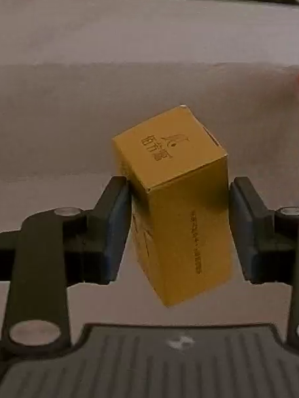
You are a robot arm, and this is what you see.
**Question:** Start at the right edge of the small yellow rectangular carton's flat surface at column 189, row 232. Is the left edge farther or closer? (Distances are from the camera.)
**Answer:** closer

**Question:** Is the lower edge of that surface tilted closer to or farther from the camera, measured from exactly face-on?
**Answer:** farther

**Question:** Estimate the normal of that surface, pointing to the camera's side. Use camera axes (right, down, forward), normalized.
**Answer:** (0.30, 0.66, -0.69)

